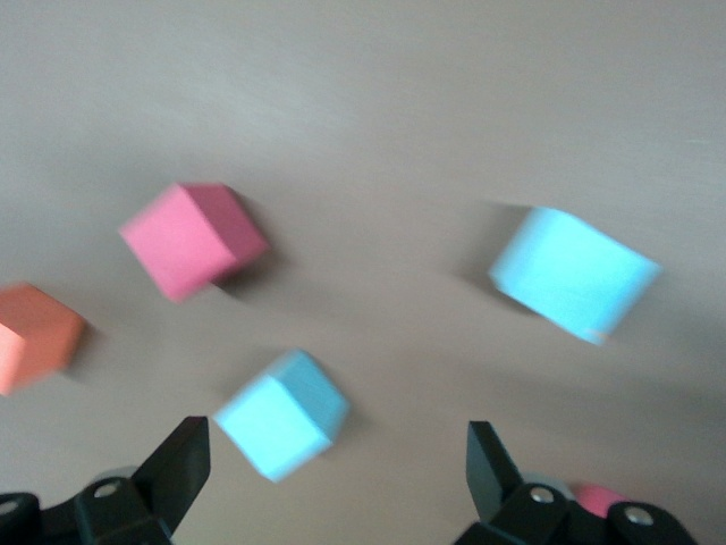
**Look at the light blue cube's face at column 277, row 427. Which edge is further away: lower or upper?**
lower

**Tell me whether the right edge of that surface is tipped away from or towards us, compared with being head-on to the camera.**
towards

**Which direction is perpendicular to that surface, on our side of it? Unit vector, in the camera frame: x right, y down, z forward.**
[-0.18, 0.18, -0.97]

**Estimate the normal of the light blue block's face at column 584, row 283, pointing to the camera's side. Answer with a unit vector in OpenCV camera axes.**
[-0.18, 0.18, -0.97]

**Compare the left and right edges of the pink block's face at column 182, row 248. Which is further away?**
left

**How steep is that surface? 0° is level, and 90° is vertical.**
1°

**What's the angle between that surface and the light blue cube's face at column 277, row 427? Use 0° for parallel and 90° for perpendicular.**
1°

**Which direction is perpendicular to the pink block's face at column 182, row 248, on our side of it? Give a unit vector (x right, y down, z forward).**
[-0.19, 0.18, -0.96]

